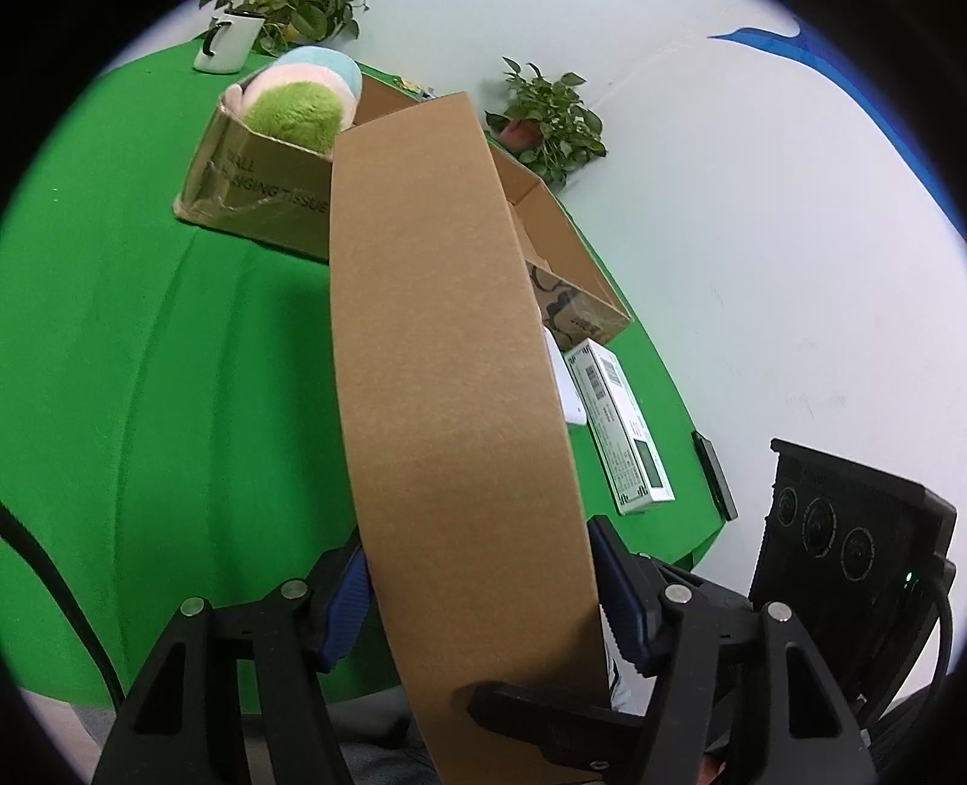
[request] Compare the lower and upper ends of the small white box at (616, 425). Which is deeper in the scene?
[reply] The upper end
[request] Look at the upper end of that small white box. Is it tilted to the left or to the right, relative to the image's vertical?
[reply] To the left
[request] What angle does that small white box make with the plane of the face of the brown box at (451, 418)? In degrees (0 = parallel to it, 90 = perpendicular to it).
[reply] 20 deg
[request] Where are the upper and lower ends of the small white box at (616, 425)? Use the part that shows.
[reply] (584, 340) and (644, 511)
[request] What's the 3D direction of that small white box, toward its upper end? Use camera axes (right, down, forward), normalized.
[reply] [-0.18, -0.85, 0.49]
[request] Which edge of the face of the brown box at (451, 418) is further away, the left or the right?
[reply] The left edge
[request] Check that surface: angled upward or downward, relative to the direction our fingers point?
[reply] Upward
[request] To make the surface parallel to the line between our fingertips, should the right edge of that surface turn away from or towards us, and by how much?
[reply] Turn it 7 deg away from us
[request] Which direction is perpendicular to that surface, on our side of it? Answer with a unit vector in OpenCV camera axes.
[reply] [-0.13, -0.14, -0.98]
